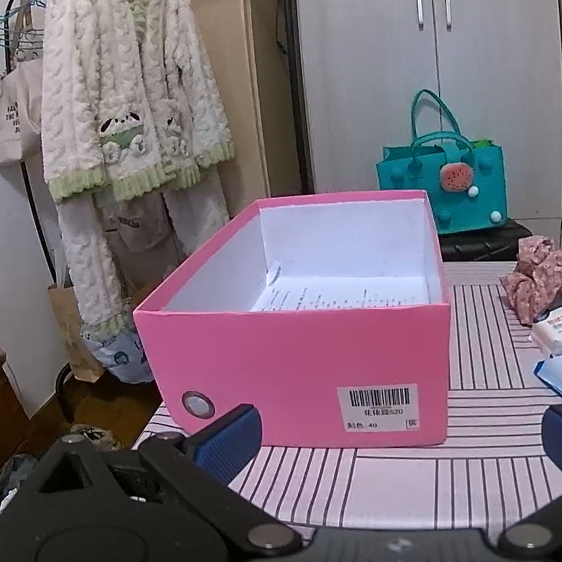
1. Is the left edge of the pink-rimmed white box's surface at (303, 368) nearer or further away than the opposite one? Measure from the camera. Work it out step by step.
Normal (right, down, forward): x=-0.25, y=0.41, z=-0.88
Result: Further away.
